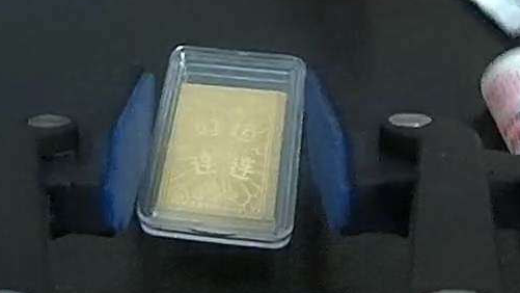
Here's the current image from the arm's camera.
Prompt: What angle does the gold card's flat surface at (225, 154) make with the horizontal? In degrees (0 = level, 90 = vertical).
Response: 12°.

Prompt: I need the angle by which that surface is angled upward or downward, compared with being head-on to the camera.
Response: Upward by 25°.

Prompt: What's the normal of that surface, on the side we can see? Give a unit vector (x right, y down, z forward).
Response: (-0.02, -0.44, -0.90)

